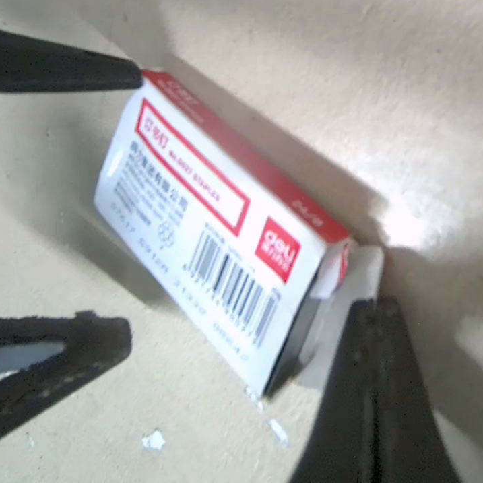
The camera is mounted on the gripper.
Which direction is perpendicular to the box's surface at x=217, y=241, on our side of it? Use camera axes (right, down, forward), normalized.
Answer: [-0.67, 0.22, -0.71]
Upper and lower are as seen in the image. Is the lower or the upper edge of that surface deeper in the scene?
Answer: the lower edge
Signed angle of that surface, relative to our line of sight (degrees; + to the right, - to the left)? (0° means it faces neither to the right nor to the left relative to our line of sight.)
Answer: -46
